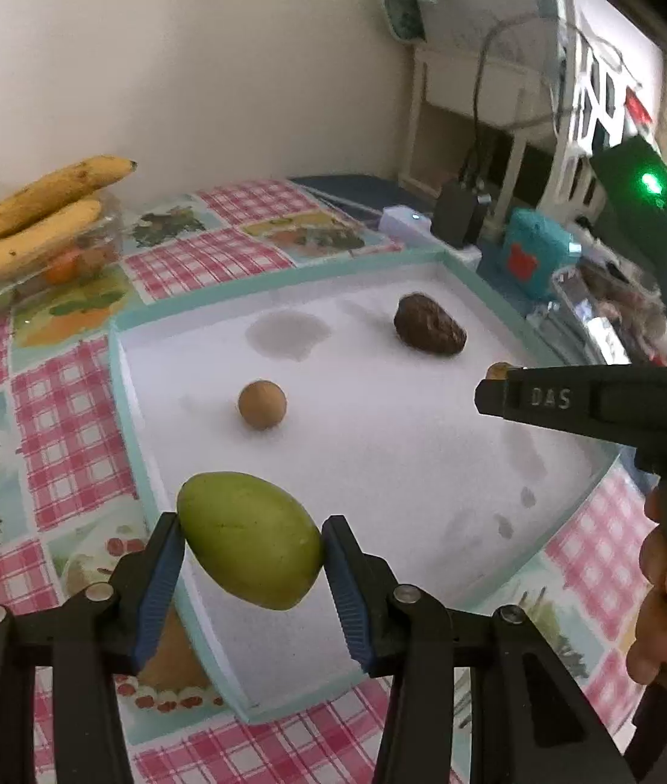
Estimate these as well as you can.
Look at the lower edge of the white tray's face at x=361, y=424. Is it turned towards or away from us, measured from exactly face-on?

Towards us.

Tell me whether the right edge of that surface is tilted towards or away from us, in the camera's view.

Away from us.

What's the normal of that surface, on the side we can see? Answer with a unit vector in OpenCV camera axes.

(0.19, -0.62, -0.77)

